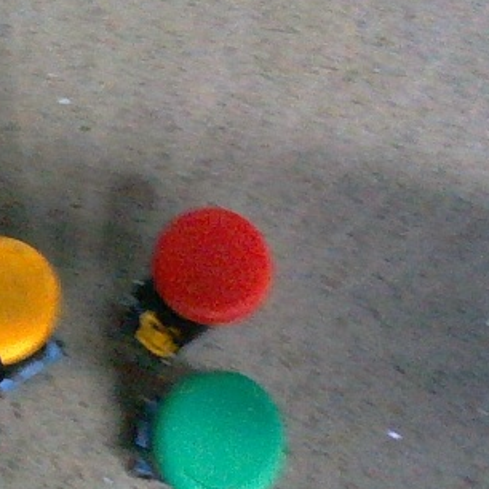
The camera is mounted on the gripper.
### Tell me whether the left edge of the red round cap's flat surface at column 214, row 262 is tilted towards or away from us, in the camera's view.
towards

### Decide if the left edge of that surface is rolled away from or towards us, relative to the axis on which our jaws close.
towards

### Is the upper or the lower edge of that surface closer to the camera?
lower

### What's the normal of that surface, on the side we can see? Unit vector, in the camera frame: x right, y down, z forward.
[0.28, -0.37, -0.89]

